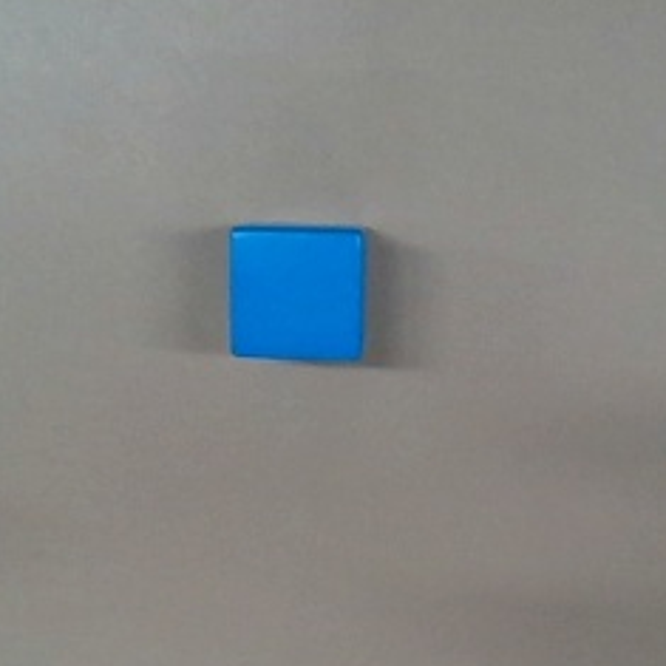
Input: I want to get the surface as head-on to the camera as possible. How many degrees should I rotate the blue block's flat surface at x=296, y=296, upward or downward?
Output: Turn it upward by 3°.
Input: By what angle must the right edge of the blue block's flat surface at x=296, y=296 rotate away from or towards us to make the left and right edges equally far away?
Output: Turn it away from us by 4°.
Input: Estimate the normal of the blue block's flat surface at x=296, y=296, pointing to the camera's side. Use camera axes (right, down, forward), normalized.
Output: x=-0.03, y=0.09, z=-1.00
